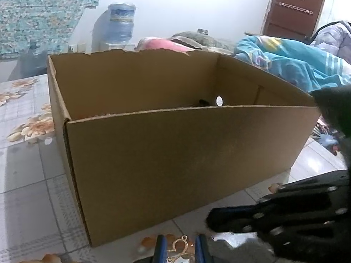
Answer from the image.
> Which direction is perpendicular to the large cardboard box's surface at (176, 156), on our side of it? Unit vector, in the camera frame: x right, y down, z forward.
(0.50, 0.52, -0.69)
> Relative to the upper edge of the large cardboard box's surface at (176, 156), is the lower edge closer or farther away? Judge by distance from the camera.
farther away
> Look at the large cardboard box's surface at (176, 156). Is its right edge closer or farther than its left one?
farther
